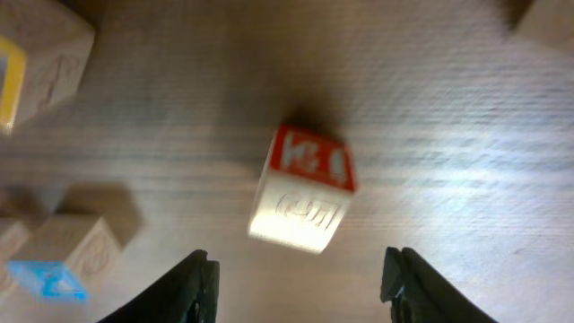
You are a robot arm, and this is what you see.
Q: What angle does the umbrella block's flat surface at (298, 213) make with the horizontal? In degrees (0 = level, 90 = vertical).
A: 4 degrees
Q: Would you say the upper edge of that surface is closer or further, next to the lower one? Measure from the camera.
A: closer
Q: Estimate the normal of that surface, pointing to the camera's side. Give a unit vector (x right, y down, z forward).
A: x=-0.08, y=0.51, z=-0.86
